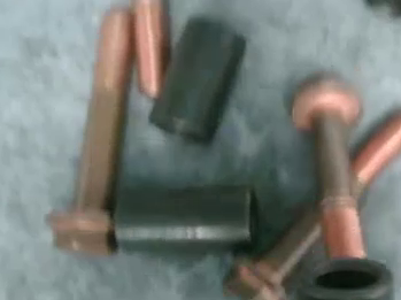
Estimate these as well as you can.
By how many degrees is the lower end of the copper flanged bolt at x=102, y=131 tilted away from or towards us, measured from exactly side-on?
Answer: Towards by 17 deg
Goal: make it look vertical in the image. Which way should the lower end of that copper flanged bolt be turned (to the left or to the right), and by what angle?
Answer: Turn it right by 9 deg
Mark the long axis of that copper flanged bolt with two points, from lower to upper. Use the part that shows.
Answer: x=82, y=253 and x=123, y=7
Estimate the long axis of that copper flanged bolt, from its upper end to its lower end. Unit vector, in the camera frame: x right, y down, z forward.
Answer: (-0.13, 0.95, -0.27)
